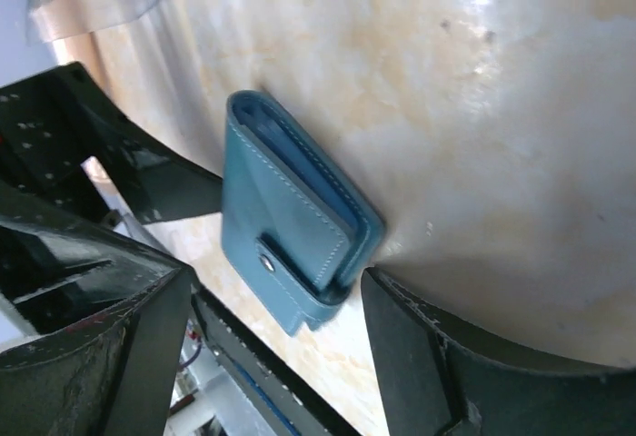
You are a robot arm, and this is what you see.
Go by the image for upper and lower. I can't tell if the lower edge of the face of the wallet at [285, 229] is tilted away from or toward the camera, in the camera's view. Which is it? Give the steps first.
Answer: Normal (right, down, forward): [-0.71, 0.46, -0.54]
Result: away
